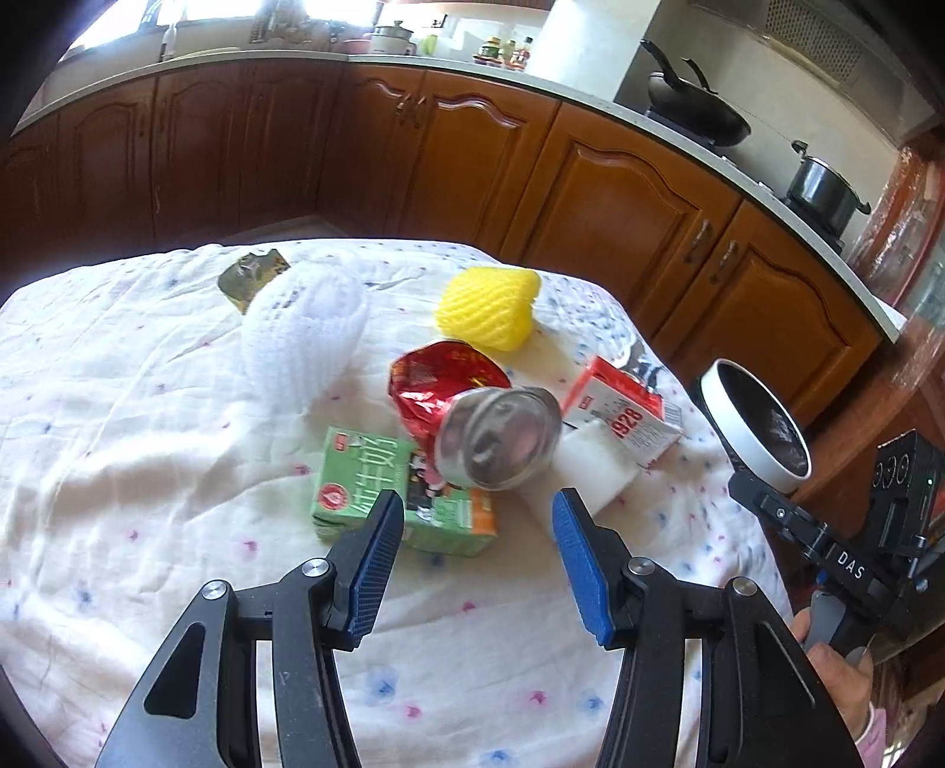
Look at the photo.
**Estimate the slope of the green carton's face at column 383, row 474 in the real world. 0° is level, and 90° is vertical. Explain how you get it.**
Normal (right, down, forward): [0.31, -0.64, -0.70]
Up: [0.29, -0.68, -0.67]
Result: 3°

